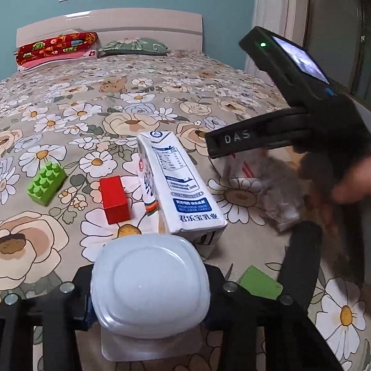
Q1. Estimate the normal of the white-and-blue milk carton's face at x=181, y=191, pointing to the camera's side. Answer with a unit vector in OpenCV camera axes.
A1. x=0.24, y=-0.76, z=-0.60

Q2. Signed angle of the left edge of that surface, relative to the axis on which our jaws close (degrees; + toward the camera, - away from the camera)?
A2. 7

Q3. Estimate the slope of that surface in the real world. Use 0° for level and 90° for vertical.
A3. 6 degrees

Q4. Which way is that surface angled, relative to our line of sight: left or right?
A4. Right

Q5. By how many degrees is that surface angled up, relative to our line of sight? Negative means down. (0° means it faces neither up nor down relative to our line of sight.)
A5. 50

